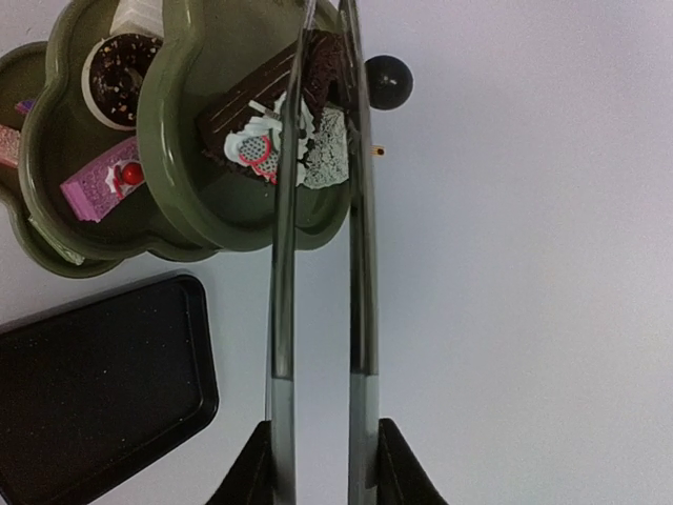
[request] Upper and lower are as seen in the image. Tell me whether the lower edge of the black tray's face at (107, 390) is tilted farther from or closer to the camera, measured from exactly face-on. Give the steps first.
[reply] Normal (right, down, forward): x=0.88, y=0.13, z=-0.46
Result: farther
